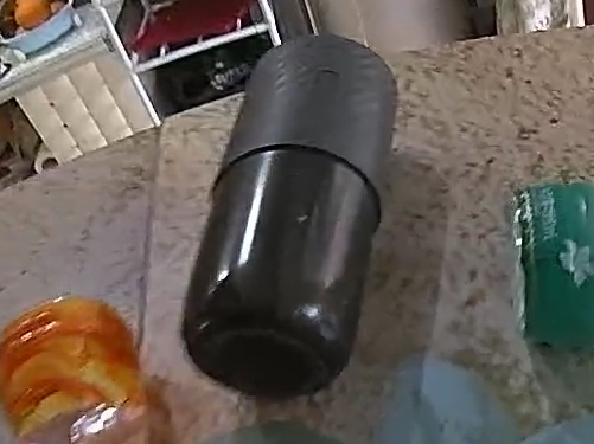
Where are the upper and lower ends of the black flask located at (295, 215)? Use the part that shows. (336, 35) and (259, 399)
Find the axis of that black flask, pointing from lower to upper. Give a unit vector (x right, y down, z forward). [0.15, -0.79, 0.59]
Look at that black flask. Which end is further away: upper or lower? Upper
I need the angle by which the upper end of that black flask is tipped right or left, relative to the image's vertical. 12 degrees right
